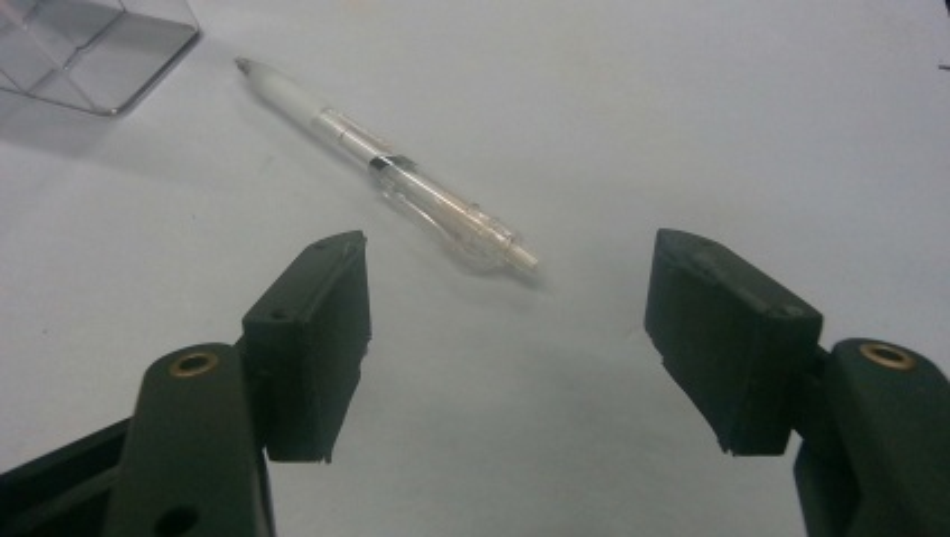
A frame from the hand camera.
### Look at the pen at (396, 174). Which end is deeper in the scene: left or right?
The left end.

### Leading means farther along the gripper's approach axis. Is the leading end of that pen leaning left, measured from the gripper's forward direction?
Yes.

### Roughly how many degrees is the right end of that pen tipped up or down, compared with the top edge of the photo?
Down by 37 degrees.

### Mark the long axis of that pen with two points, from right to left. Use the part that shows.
(531, 275) and (238, 56)

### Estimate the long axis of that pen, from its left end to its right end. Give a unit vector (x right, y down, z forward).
x=0.75, y=0.58, z=-0.32

